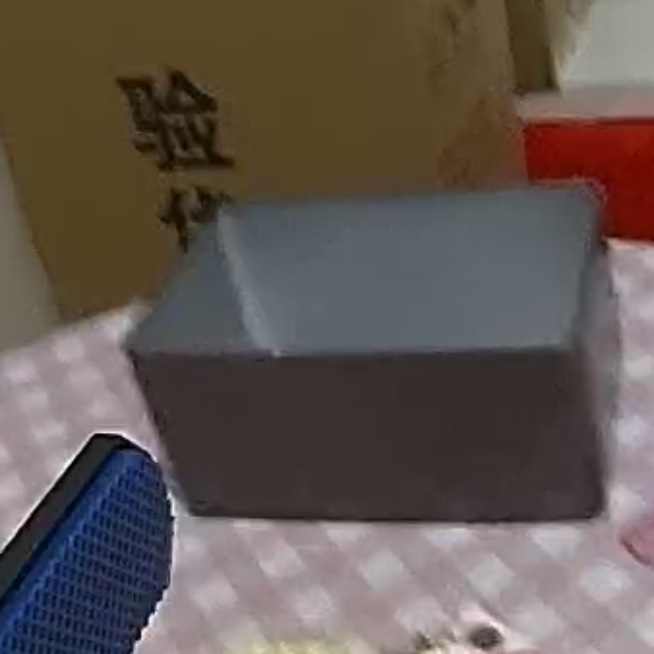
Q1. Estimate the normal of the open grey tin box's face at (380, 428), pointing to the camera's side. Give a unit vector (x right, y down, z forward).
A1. x=-0.26, y=0.58, z=-0.77

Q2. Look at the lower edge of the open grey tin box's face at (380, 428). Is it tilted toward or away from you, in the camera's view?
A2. Away.

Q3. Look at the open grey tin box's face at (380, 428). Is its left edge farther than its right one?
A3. Yes.

